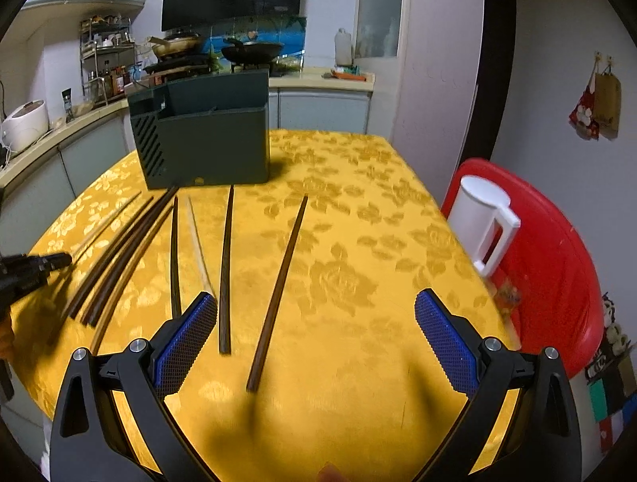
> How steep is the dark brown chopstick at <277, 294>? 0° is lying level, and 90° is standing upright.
1 degree
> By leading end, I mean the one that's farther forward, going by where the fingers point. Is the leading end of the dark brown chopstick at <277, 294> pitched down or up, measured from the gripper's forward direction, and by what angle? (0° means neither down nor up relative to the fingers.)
22 degrees up
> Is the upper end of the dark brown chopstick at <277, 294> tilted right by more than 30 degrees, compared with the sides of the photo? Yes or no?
No
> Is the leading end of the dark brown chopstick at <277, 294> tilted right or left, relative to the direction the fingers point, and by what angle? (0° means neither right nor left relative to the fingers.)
7 degrees right
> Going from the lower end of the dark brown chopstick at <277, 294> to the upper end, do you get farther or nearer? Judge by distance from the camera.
Farther
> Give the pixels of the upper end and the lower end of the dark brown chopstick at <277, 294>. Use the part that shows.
<306, 195> and <251, 392>
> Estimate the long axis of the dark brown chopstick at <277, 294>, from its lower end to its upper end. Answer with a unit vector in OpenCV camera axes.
(0.11, -0.65, 0.75)
